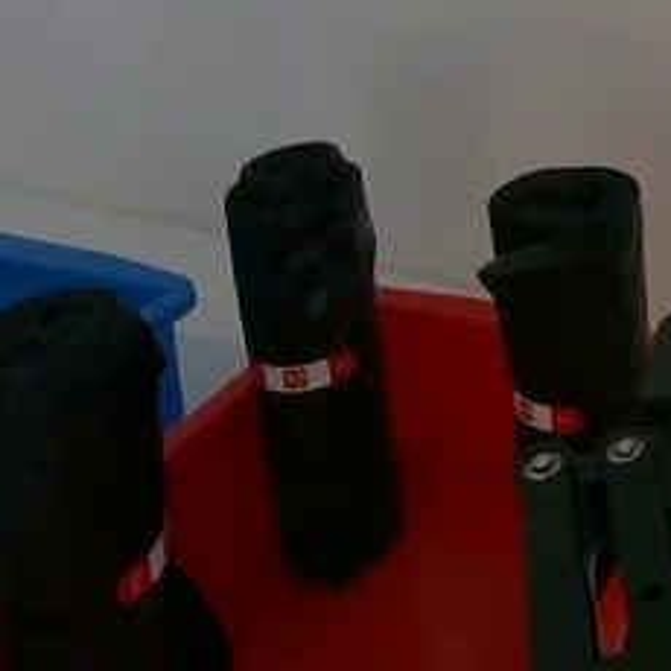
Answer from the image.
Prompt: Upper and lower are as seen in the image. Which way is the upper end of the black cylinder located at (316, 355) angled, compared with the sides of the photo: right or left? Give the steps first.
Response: Ends: upper (281, 147); lower (355, 577)
Result: Left.

